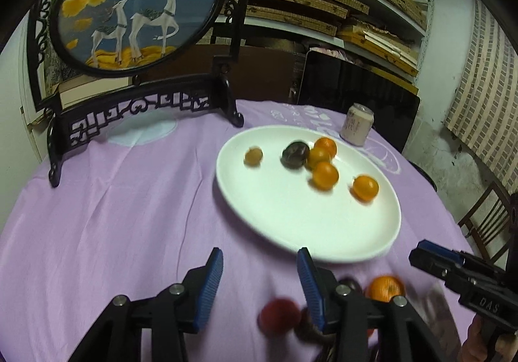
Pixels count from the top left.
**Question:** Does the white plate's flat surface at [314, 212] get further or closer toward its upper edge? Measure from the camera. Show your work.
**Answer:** Normal (right, down, forward): [0.16, -0.76, -0.63]
Result: further

